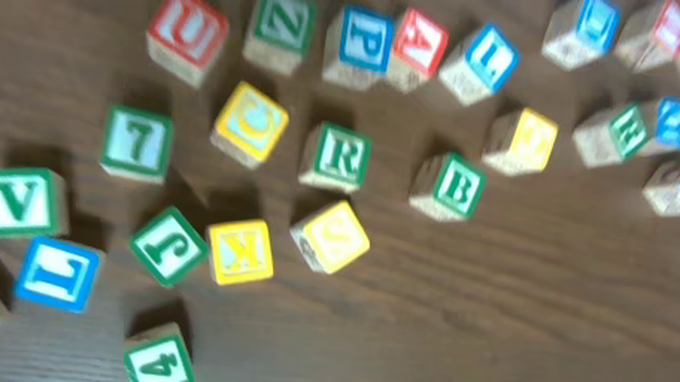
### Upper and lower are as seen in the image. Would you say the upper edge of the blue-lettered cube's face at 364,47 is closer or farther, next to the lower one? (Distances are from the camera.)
Farther

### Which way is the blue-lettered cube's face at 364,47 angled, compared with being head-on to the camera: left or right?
Right

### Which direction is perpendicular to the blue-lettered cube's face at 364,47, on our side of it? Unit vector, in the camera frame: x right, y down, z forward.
x=0.33, y=-0.08, z=-0.94

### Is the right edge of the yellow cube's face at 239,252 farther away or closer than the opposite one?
Farther away

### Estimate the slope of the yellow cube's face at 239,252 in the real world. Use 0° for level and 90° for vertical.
2°

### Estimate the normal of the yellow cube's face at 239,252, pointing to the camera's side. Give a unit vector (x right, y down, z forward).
x=0.36, y=-0.06, z=-0.93

